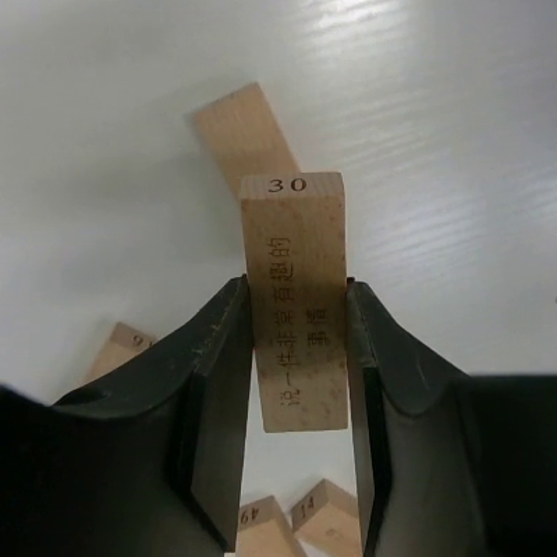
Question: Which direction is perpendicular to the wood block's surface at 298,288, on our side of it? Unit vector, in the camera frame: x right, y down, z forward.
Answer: x=-0.07, y=0.53, z=-0.84

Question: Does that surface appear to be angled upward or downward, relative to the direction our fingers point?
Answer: Up

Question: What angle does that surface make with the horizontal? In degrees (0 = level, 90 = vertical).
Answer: 9 degrees

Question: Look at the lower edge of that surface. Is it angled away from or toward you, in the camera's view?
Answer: Away

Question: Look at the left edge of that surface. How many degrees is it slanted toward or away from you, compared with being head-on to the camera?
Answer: Away by 3 degrees

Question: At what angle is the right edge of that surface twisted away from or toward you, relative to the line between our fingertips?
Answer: 0 degrees

